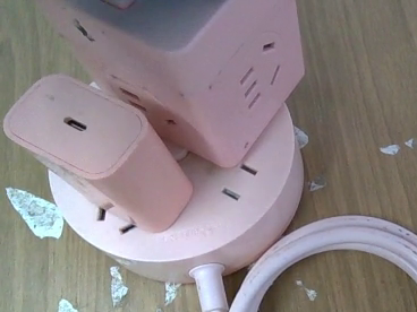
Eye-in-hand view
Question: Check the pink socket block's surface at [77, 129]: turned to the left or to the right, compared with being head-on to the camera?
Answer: left

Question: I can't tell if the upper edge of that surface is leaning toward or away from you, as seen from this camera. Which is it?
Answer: away

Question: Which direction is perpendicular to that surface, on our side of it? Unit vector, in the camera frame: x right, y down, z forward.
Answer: (-0.29, -0.49, -0.82)

